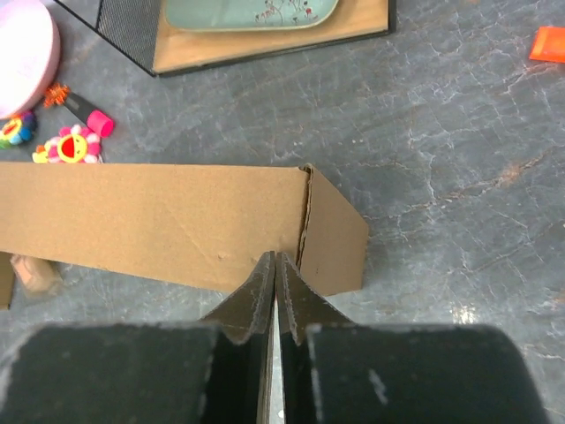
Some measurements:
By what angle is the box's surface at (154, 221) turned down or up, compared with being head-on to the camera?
13 deg up
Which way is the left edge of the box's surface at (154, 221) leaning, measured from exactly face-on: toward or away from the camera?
Away
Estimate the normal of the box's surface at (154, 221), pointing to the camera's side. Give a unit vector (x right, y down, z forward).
[-0.34, -0.19, -0.92]
